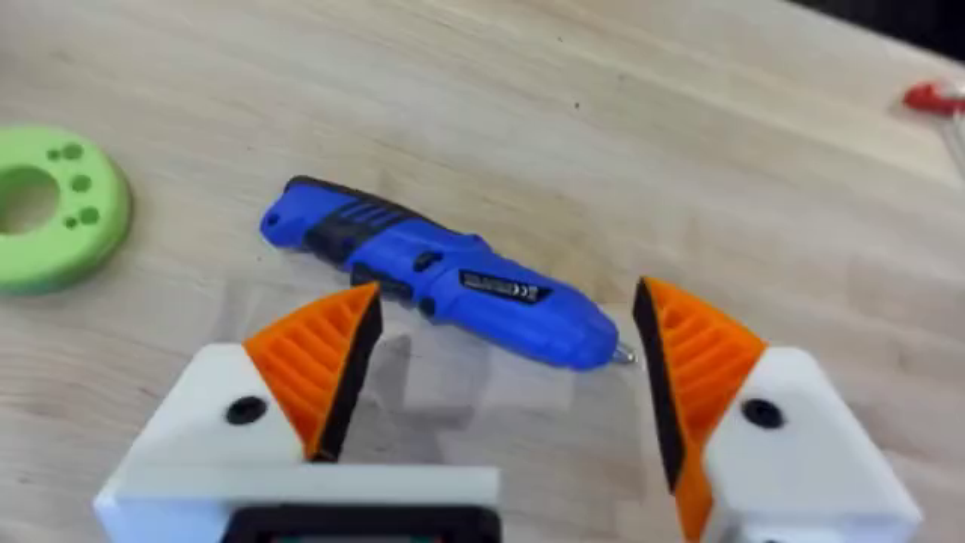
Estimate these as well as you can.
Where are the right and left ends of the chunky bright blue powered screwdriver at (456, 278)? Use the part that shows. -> (633, 360) and (275, 194)
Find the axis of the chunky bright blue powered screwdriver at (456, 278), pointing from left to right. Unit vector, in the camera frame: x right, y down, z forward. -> x=0.91, y=0.42, z=-0.05
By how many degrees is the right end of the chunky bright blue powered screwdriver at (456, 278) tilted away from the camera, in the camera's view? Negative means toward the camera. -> -6
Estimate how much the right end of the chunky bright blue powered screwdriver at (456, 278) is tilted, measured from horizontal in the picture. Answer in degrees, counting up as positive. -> -25
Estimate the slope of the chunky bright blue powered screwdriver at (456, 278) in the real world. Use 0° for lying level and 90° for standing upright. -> 5°
